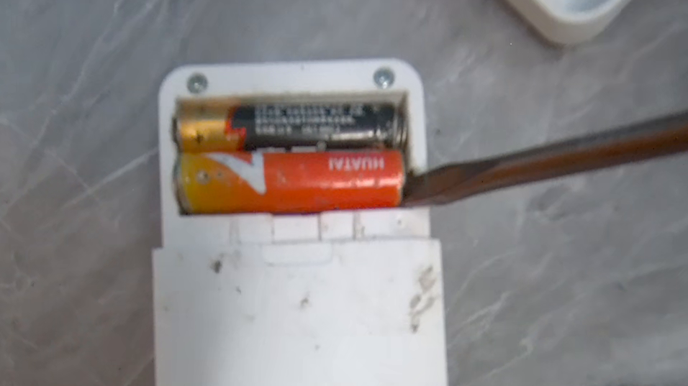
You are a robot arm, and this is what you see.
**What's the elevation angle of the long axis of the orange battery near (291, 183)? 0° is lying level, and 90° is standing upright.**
15°.

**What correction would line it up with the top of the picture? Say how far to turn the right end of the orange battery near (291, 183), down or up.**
Turn it 3° down.

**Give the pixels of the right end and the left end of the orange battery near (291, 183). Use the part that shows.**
(404, 177) and (175, 189)

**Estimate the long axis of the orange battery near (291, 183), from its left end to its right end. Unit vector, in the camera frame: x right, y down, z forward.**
[1.00, -0.04, 0.04]

